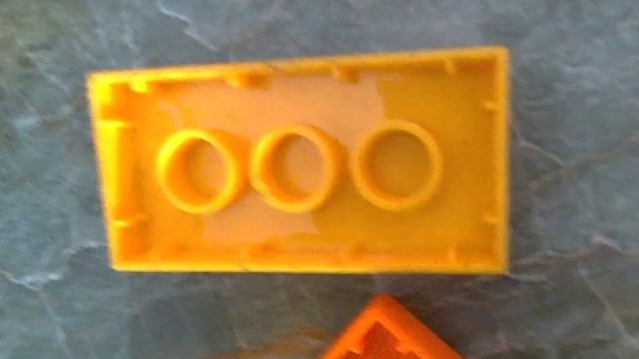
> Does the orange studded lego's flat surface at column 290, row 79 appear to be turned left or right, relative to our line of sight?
left
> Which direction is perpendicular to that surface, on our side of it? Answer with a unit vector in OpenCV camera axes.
x=-0.30, y=0.08, z=-0.95
